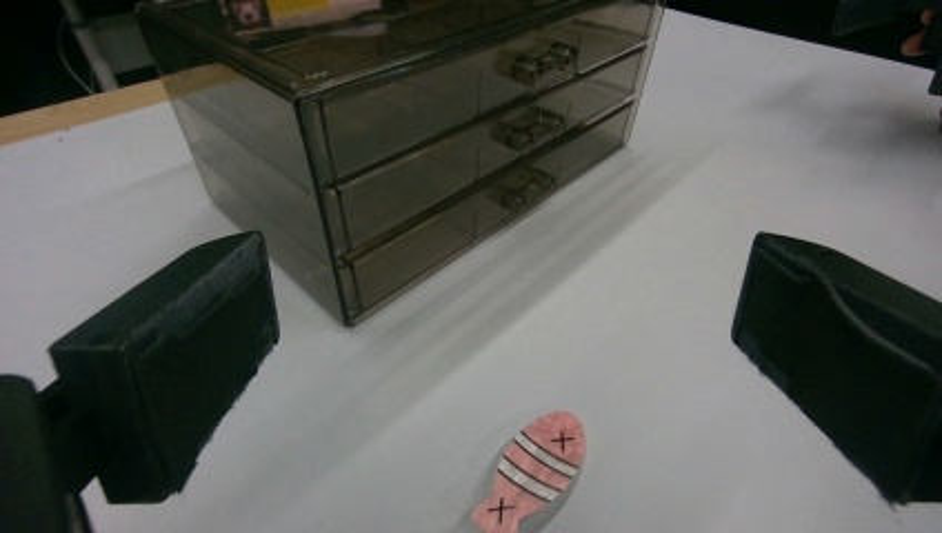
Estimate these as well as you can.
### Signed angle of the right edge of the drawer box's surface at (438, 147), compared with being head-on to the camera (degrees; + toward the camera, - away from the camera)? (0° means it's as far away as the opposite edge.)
-46

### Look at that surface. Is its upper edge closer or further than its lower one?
Closer.

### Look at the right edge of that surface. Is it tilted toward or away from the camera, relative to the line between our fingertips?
Away.

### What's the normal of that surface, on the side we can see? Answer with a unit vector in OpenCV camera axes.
x=0.72, y=0.46, z=-0.51

